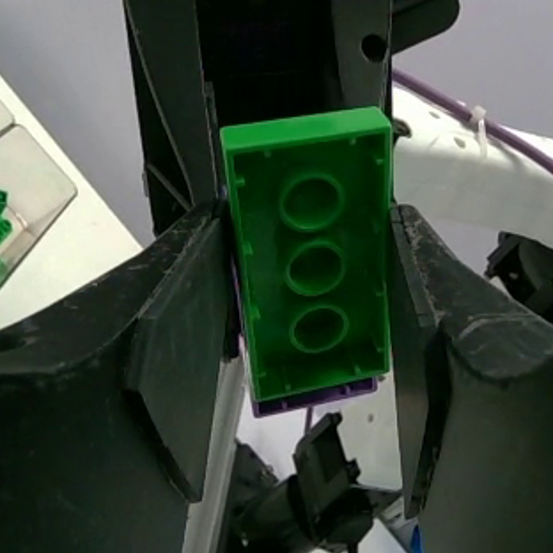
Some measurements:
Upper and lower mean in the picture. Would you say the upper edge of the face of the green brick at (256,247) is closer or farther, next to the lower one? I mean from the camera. closer
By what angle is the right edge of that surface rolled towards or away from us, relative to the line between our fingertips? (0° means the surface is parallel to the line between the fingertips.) away by 13 degrees
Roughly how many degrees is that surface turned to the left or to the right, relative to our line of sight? right by 8 degrees
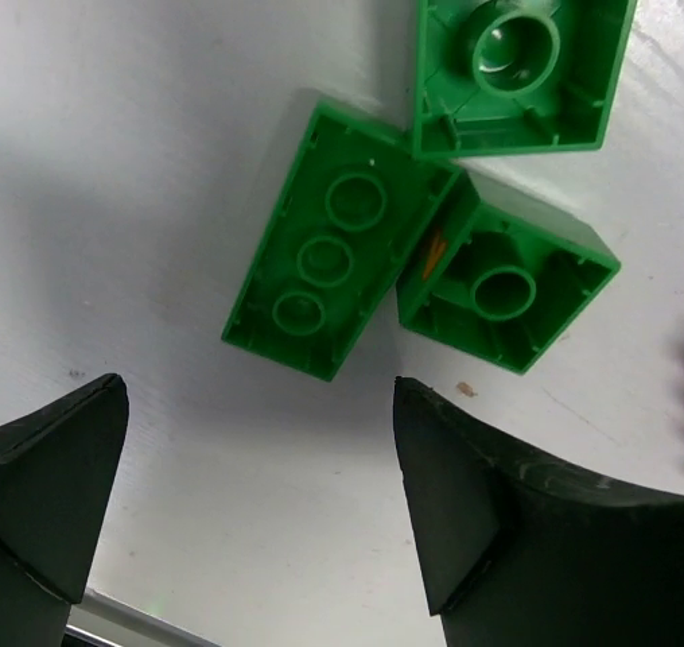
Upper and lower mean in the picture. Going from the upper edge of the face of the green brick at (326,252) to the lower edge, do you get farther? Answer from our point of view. yes
